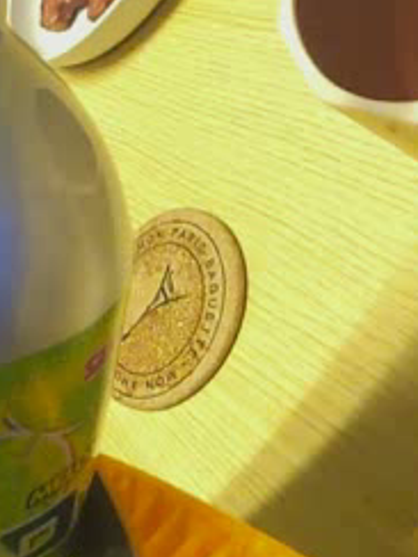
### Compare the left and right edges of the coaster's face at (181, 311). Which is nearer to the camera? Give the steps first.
Normal (right, down, forward): (-0.65, -0.24, -0.72)
Result: the right edge

